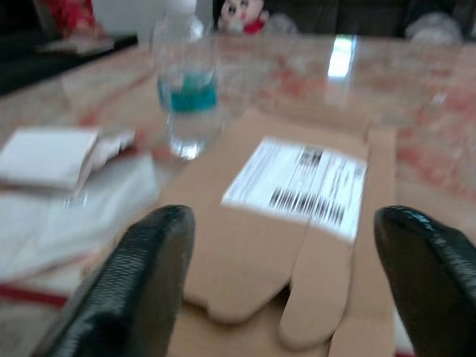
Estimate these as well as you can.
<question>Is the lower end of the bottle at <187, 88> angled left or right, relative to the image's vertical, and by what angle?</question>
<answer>Right by 7°</answer>
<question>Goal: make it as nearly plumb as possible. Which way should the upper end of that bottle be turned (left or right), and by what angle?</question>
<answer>Turn it right by 1°</answer>
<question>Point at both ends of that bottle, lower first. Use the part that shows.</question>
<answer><196, 159> and <177, 7></answer>
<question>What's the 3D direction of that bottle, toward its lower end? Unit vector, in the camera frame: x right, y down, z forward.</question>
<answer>[0.07, 0.94, 0.34]</answer>
